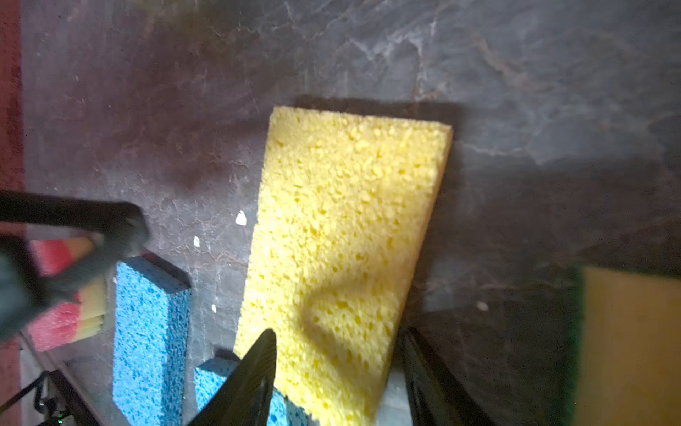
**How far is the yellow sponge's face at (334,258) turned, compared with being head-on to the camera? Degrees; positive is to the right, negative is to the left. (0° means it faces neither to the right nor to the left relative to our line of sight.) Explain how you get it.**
Normal (right, down, forward): (-0.48, 0.06, -0.88)
Result: -31

